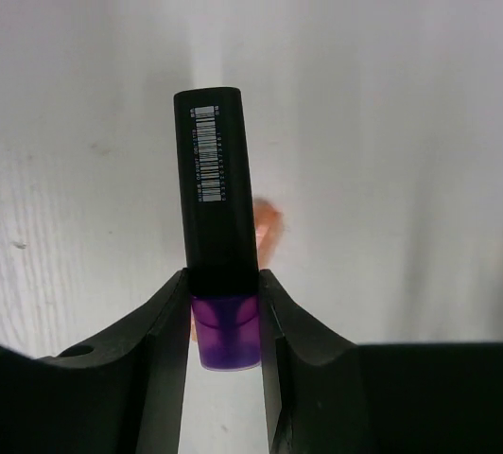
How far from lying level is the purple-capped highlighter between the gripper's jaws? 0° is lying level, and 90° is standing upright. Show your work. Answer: Ends: upper (207, 88); lower (230, 370)
Axis, lower to upper (right, down, forward): [-0.08, -1.00, -0.02]
Up: [0.18, 0.26, -0.95]
Result: 15 degrees
